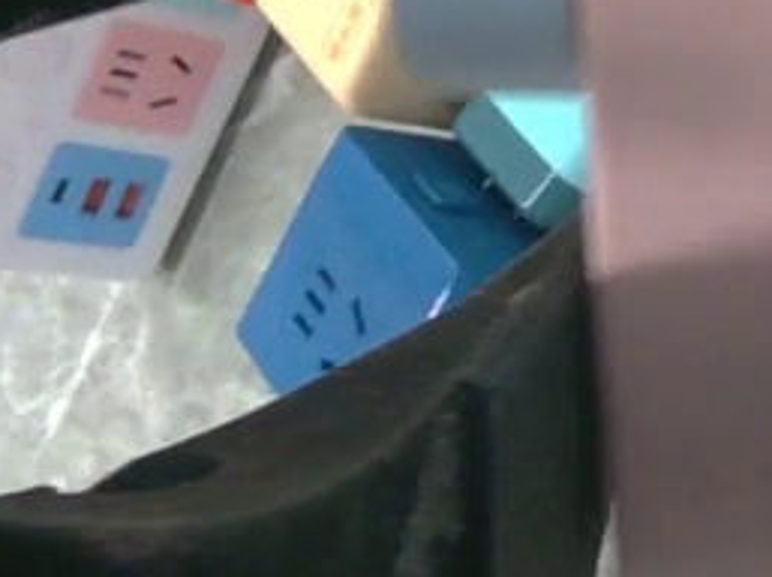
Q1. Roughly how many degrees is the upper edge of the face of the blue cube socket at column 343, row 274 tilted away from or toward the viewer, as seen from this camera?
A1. Away by 5°

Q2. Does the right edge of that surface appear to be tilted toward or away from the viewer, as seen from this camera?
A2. Toward

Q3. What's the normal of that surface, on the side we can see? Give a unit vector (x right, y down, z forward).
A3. (-0.77, -0.05, -0.64)

